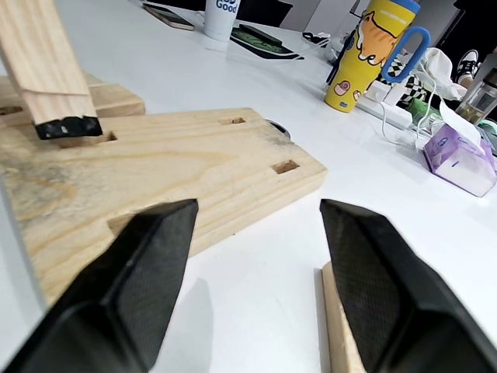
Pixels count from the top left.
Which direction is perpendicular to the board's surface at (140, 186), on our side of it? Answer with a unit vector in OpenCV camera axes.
(0.29, -0.72, -0.63)
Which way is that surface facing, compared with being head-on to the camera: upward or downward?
Upward
